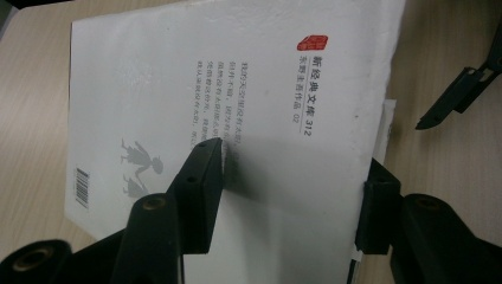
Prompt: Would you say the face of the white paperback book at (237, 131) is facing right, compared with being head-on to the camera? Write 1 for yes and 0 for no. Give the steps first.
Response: Normal (right, down, forward): (-0.52, 0.02, -0.85)
Result: 0

